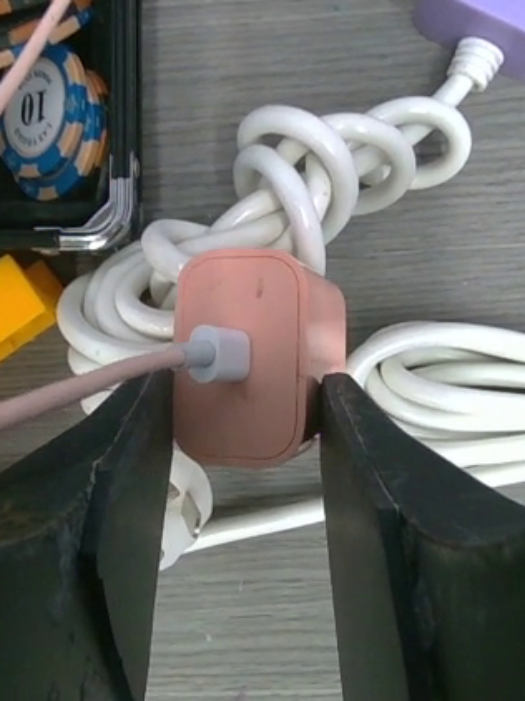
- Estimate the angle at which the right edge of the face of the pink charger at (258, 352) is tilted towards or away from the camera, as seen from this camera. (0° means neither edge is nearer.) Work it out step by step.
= Normal (right, down, forward): x=-0.23, y=-0.09, z=-0.97
Result: Towards the camera by 14°
